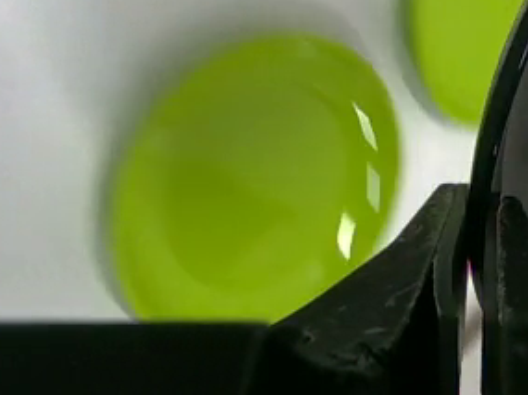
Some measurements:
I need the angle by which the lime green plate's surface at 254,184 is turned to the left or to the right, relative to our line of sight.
34° right

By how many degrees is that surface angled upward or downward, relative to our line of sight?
21° down

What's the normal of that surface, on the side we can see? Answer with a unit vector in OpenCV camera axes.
x=0.54, y=0.31, z=-0.78

